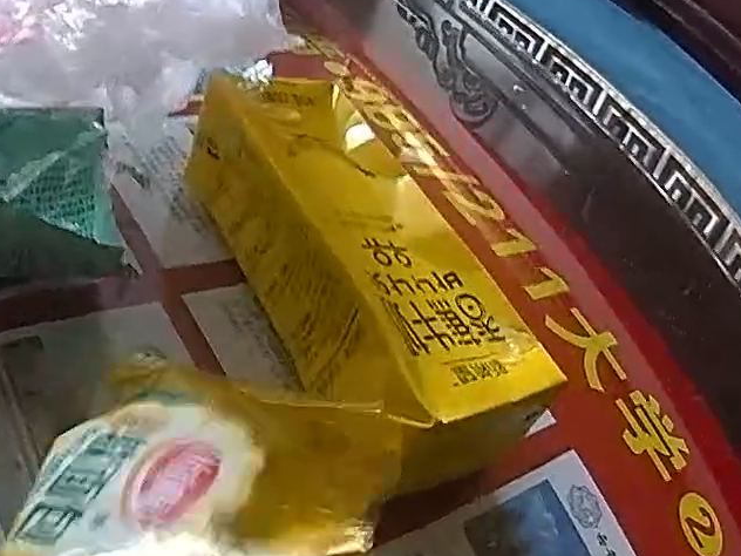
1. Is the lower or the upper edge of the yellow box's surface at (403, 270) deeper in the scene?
upper
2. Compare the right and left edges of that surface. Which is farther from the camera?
right
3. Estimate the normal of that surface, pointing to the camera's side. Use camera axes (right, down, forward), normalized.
x=0.40, y=-0.69, z=-0.60
